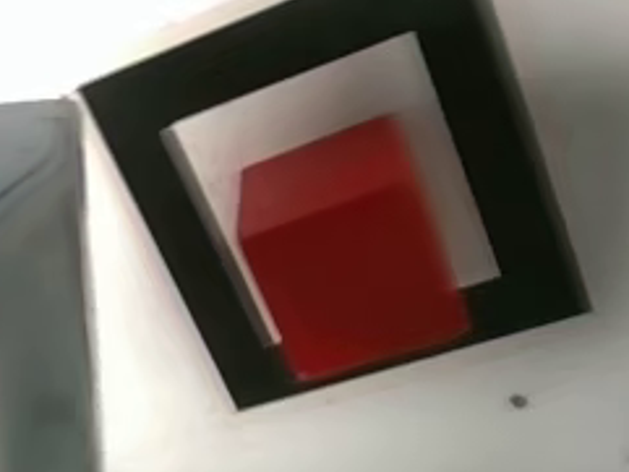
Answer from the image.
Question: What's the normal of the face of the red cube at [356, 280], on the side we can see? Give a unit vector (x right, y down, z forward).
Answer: [0.04, 0.47, -0.88]

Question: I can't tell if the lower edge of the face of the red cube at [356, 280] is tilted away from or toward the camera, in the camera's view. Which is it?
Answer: Away

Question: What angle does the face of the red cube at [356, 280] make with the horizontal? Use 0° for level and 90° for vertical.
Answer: 1 degree

